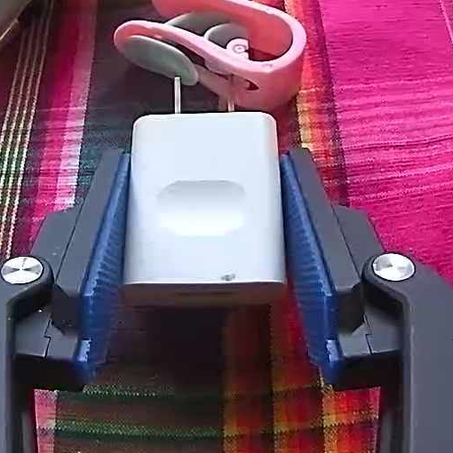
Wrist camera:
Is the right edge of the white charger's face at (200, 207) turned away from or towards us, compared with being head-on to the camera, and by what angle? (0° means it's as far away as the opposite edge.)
3 degrees towards us
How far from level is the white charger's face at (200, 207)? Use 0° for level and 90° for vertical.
3 degrees
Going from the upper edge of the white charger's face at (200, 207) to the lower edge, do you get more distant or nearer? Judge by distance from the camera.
Nearer
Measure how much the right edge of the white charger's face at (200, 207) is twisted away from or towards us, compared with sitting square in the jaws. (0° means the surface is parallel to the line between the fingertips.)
3 degrees towards us
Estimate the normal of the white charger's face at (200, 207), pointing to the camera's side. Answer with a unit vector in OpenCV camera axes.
(0.00, -0.29, -0.96)
